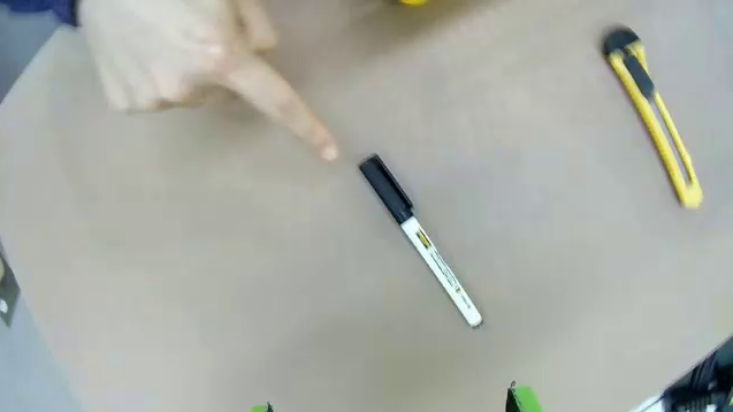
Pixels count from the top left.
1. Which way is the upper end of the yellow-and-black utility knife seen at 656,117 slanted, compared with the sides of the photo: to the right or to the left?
to the left
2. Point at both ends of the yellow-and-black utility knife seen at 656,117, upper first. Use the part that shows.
609,32 and 694,208
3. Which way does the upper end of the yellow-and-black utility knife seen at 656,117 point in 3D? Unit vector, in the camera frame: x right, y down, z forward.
(-0.51, -0.86, 0.02)
